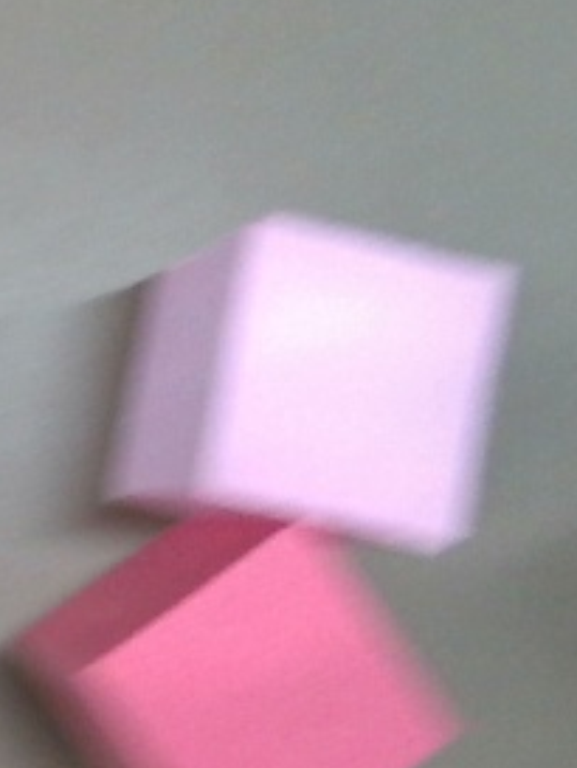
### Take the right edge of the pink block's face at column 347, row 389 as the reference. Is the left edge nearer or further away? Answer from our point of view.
nearer

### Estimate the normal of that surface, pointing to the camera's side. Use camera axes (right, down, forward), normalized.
x=0.45, y=-0.10, z=-0.89

